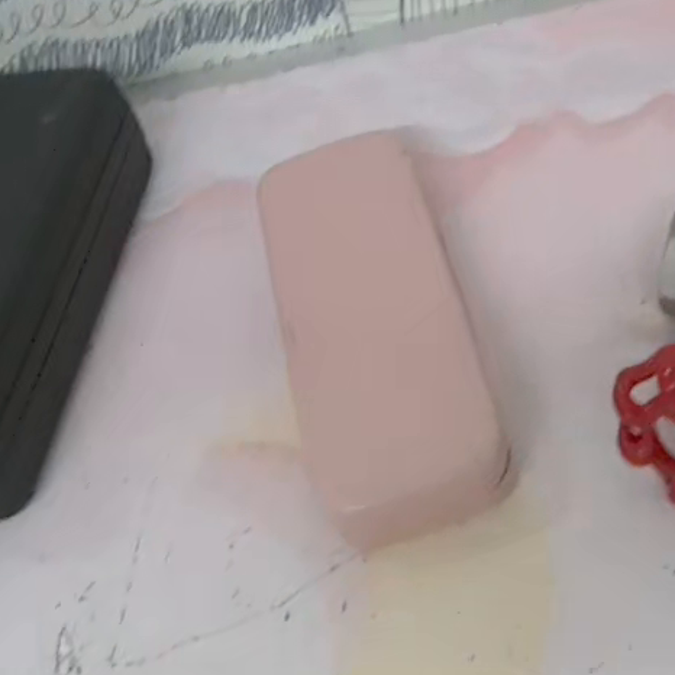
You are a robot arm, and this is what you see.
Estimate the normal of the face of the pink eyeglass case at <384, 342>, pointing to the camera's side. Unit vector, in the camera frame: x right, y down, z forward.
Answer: (-0.24, -0.56, -0.79)
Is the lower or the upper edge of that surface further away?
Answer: Upper
